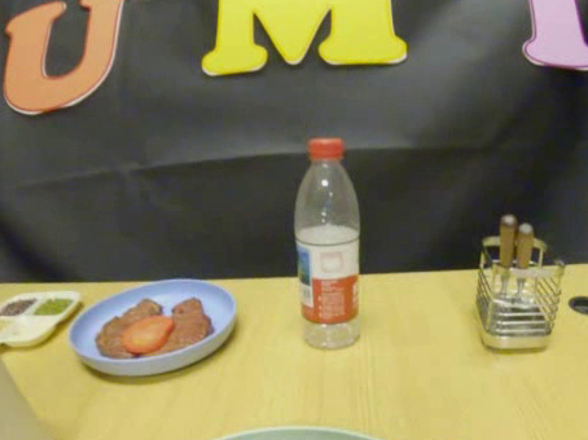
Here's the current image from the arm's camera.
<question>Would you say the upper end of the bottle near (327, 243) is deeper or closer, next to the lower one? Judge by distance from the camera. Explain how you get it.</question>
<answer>Ends: upper (324, 138); lower (332, 348)
Axis, lower to upper (right, down, forward): [-0.05, -0.99, -0.13]
Result: Closer</answer>
